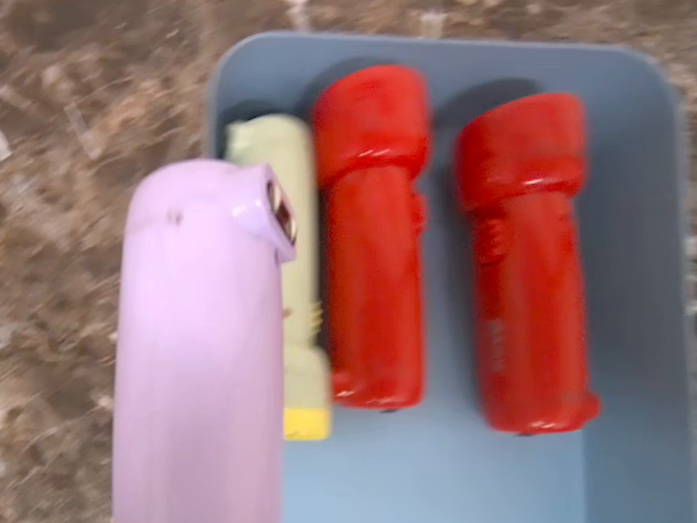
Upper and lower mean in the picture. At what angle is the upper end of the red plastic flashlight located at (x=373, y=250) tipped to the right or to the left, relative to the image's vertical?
to the left by 1°

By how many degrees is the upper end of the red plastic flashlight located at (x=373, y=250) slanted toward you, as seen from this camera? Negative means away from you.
-16

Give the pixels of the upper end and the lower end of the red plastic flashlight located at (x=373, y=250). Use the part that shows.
(x=369, y=67) and (x=377, y=409)

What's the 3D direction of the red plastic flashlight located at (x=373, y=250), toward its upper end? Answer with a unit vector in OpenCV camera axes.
x=-0.06, y=-0.97, z=0.24

